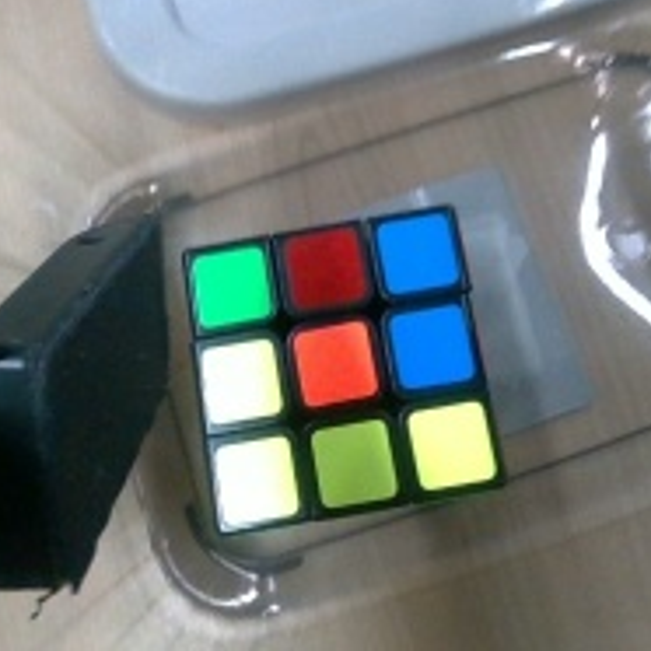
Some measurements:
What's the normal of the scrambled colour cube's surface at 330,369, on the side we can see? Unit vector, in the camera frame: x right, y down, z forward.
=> x=-0.12, y=-0.18, z=-0.98
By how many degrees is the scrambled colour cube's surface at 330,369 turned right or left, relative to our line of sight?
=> Left by 7°
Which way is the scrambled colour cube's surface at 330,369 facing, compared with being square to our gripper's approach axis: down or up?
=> Up
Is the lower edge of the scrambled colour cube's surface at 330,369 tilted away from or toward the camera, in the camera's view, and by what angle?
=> Toward the camera by 7°
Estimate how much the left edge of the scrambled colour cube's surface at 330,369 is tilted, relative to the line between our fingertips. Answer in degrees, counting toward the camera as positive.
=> -6
